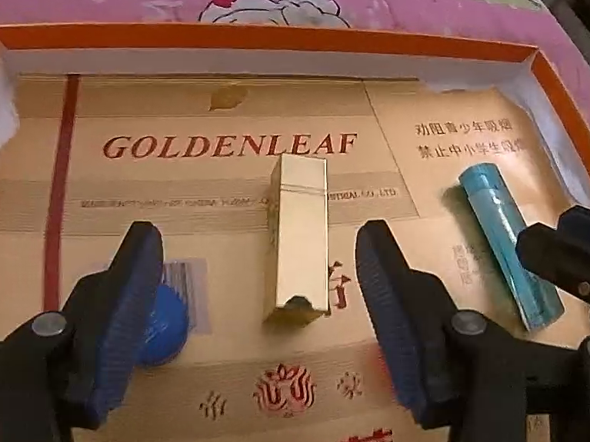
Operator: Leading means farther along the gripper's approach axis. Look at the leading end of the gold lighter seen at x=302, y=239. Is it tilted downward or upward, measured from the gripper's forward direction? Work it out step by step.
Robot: Ends: upper x=302, y=153; lower x=300, y=325
Axis, lower to upper (right, down, forward): x=0.01, y=-0.91, z=0.41
Fingers: x=-0.08, y=-0.48, z=0.87
Result: up
